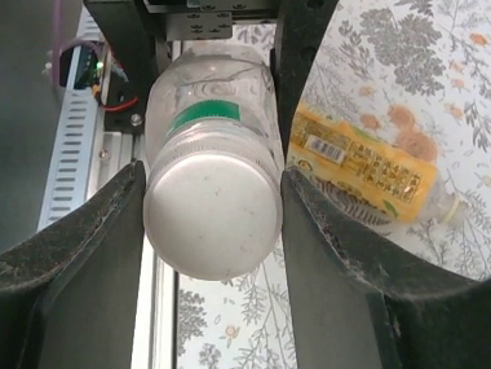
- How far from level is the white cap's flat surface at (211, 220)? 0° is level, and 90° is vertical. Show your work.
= Normal (right, down, forward): (0.06, 0.41, -0.91)
Up: (0.09, -0.50, -0.86)
Result: 54 degrees
